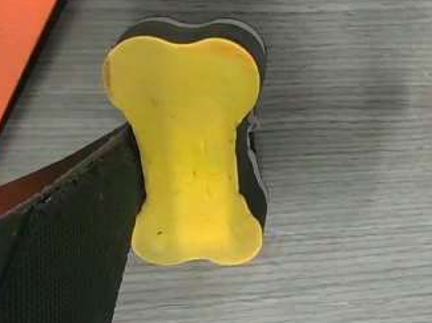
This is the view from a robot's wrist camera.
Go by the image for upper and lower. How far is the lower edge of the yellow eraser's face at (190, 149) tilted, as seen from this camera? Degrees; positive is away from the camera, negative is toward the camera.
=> 31
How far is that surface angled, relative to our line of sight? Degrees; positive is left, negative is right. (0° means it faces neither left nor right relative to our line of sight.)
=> 11
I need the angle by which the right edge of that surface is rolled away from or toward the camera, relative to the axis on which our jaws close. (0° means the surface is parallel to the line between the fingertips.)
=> Away from the camera by 3 degrees.
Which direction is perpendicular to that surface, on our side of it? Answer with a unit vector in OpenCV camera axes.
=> (-0.12, 0.53, -0.84)
